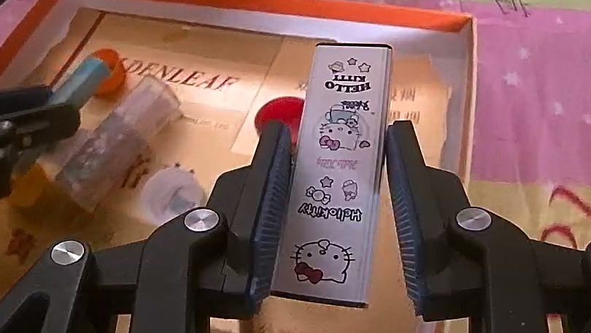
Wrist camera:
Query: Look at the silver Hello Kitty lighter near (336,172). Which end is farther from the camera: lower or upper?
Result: upper
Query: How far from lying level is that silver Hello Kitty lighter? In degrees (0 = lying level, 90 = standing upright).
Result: 10 degrees
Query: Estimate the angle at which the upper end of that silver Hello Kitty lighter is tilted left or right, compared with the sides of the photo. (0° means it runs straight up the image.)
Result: right by 7 degrees
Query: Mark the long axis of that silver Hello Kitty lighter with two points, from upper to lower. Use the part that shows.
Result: (352,40) and (321,303)
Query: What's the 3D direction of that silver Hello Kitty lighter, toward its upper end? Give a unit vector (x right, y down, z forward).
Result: [0.15, -0.94, 0.29]
